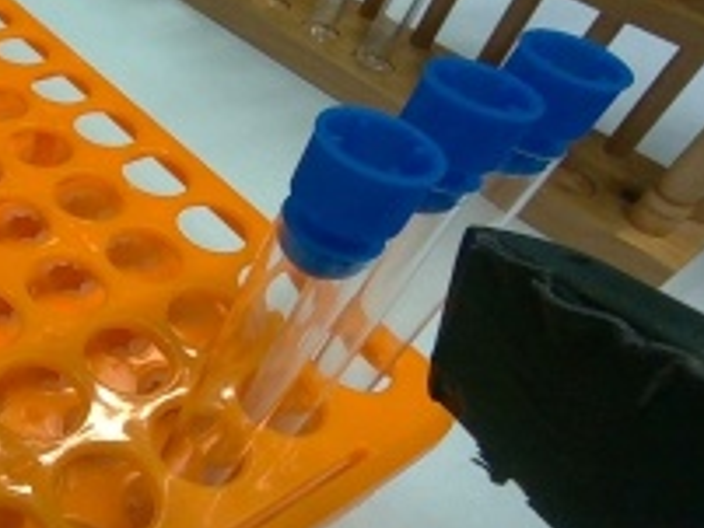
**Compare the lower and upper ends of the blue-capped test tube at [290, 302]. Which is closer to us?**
the upper end

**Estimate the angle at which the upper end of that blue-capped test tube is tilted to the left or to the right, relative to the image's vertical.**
30 deg to the right

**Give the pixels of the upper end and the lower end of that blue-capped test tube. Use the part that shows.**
[396, 118] and [188, 478]

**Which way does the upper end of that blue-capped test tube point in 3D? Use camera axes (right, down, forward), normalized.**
(0.37, -0.63, -0.68)

